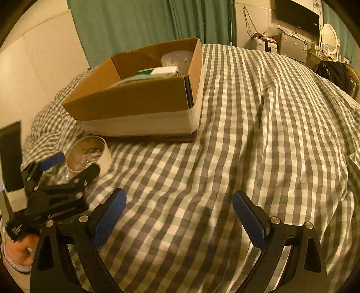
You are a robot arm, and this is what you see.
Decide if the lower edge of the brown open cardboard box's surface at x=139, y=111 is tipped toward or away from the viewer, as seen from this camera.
Away from the viewer.

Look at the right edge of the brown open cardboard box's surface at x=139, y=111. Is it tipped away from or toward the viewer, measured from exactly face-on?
Toward the viewer.

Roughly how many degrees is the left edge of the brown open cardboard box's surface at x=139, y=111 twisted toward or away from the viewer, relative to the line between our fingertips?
7 degrees away from the viewer.

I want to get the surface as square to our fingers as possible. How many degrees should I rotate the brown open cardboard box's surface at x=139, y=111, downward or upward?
Turn it 42 degrees upward.

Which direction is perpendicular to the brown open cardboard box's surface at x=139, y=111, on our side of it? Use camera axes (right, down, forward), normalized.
[-0.13, 0.81, -0.57]

